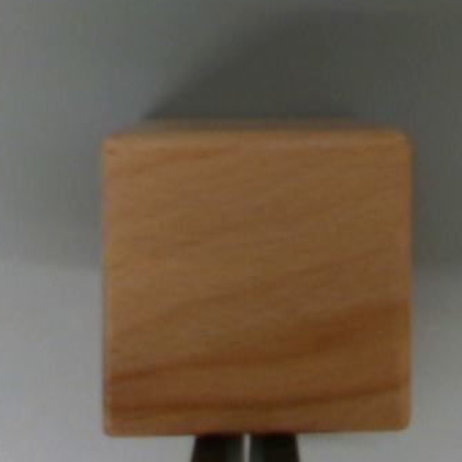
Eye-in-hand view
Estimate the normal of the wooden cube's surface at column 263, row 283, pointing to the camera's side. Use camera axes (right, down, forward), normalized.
x=-0.01, y=0.14, z=-0.99

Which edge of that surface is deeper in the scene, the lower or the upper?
Lower

